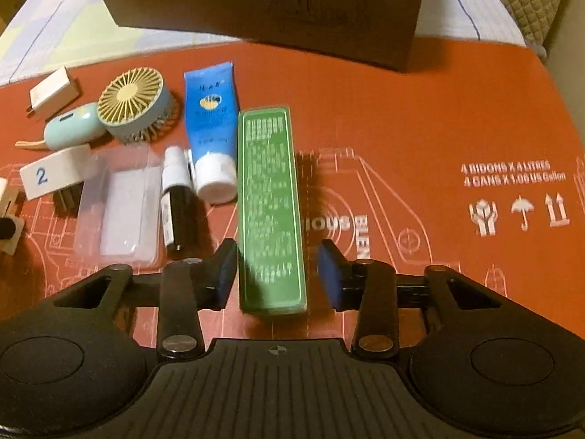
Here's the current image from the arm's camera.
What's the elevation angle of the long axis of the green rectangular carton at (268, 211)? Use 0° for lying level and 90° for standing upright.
4 degrees.
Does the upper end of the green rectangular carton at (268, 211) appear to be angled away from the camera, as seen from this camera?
Yes.
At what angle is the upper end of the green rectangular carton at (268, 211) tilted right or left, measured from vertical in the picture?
Left by 3 degrees.
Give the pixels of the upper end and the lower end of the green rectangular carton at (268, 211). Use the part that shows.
(263, 107) and (274, 316)
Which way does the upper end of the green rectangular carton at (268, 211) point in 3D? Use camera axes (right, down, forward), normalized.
[-0.08, -0.91, 0.40]
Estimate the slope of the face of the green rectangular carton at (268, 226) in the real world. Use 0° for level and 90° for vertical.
4 degrees.
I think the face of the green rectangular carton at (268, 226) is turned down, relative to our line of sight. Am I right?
No.
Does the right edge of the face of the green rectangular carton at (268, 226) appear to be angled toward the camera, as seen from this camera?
Yes.
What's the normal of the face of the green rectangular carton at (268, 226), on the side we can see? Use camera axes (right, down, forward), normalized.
[-0.07, -0.40, -0.92]
